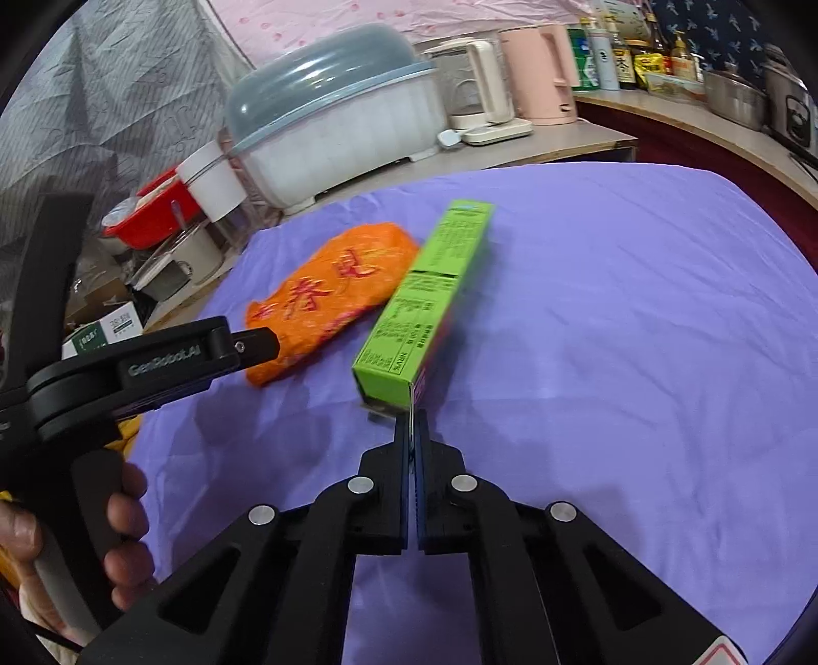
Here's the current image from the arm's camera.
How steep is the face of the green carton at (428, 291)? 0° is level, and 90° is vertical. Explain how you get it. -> Normal (right, down, forward): (-0.14, -0.60, -0.79)
Up: (-0.30, -0.65, -0.70)
Result: 11°
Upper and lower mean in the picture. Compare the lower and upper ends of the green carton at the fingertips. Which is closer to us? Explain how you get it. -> Ends: upper (476, 196); lower (369, 407)
Axis, lower to upper (right, down, forward): (0.38, -0.77, 0.51)
Result: lower
